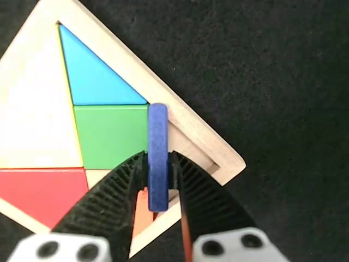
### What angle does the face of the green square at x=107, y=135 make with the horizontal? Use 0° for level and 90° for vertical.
1°

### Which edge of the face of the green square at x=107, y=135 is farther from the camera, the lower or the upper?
lower

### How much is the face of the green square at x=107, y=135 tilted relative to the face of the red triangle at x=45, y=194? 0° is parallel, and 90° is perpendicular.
1°

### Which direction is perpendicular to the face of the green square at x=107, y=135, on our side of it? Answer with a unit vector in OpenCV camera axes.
(0.04, 0.41, -0.91)

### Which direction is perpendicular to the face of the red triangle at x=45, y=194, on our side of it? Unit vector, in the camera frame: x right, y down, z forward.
(0.03, 0.42, -0.91)

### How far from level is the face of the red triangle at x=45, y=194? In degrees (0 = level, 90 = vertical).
1°

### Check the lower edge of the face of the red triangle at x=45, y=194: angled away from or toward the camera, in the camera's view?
away

